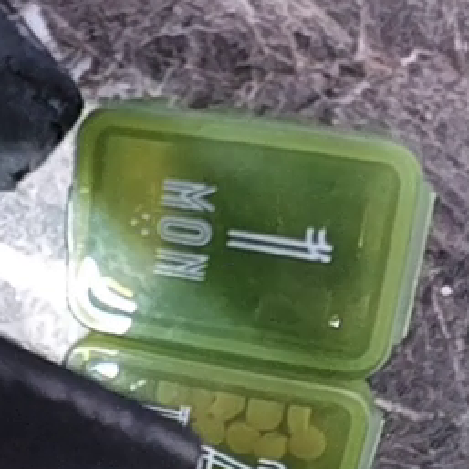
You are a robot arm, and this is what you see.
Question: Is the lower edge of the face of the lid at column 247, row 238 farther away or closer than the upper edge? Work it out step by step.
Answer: Normal (right, down, forward): x=-0.17, y=0.18, z=-0.97
Result: farther away

